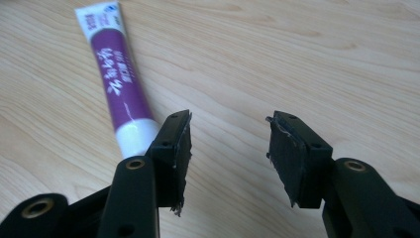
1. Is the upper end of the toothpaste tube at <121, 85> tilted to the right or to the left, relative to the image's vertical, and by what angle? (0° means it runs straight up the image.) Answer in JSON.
{"direction": "left", "degrees": 19}
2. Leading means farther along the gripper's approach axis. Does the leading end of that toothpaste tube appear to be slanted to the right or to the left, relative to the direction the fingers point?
left
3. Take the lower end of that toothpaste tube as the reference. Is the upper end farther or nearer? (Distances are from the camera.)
farther
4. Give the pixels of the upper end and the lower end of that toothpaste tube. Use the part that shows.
<93, 4> and <145, 153>
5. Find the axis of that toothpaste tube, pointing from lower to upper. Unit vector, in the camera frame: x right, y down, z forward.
x=-0.44, y=-0.76, z=0.48
